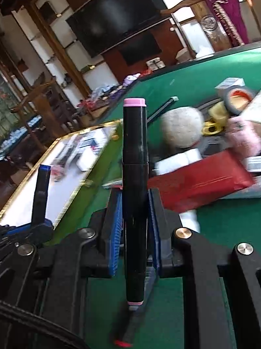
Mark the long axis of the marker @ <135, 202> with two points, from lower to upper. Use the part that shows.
<136, 305> and <134, 98>

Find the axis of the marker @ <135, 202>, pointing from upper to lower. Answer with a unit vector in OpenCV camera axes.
[0.01, 0.99, 0.14]

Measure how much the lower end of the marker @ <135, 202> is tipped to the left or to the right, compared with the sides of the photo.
0 degrees

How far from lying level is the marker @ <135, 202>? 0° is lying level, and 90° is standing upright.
49 degrees

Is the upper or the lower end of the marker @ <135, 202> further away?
lower

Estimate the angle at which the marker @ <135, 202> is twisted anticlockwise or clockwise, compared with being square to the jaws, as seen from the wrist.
1 degree anticlockwise

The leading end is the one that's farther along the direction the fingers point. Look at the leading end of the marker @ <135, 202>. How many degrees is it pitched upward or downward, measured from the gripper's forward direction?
75 degrees up

